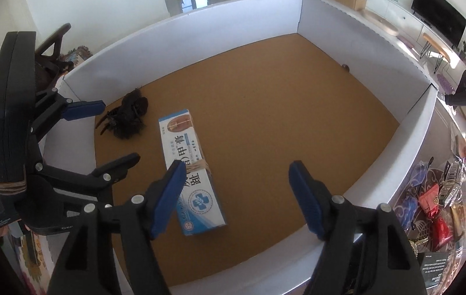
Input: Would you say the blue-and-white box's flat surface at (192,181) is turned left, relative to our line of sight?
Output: Yes
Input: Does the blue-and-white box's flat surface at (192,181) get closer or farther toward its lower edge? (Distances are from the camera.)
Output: Closer
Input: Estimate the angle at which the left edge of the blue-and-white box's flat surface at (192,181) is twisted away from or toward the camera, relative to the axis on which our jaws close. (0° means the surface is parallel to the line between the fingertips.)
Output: 5 deg away
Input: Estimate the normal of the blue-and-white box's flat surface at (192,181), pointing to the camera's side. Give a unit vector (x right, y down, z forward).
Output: (-0.10, -0.45, -0.89)
